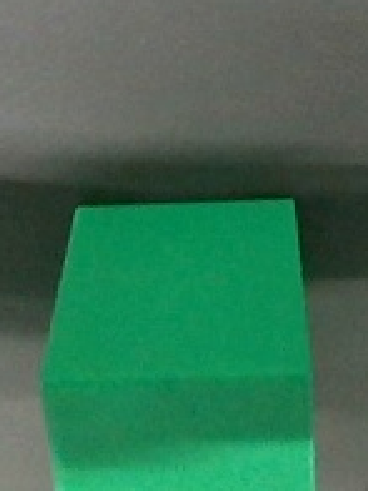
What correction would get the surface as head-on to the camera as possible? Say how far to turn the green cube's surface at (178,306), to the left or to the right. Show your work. Normal (right, down, forward): [-0.07, -0.72, -0.69]
Result: turn it 6° to the right
